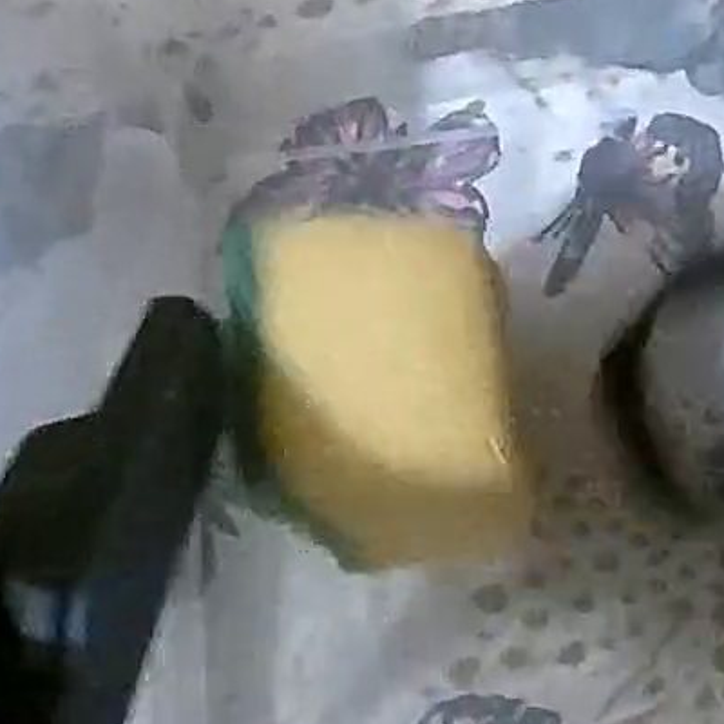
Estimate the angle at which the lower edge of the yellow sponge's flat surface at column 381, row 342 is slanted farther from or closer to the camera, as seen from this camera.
8 deg closer to the camera.
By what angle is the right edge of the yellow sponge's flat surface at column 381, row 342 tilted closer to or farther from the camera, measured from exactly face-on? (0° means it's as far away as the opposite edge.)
3 deg closer to the camera.
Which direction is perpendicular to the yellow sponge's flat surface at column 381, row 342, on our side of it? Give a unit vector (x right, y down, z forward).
[-0.07, -0.12, -0.99]
